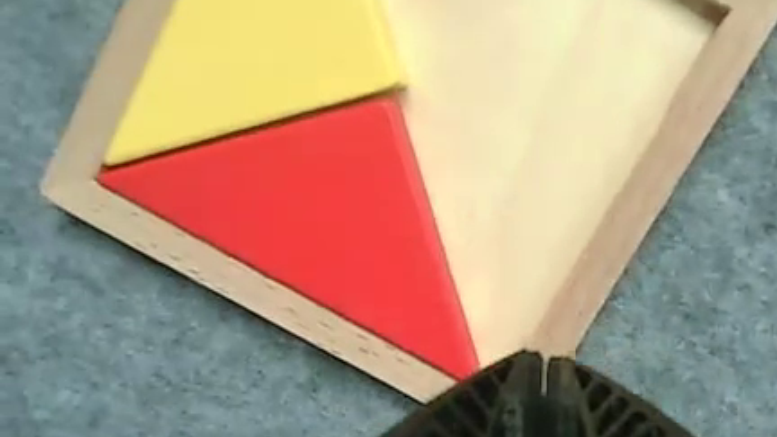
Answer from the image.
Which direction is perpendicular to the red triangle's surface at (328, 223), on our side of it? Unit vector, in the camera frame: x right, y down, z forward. (-0.26, 0.18, -0.95)
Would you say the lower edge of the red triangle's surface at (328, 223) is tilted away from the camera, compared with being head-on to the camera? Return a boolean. True
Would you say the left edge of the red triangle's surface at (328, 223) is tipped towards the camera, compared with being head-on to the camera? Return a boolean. False
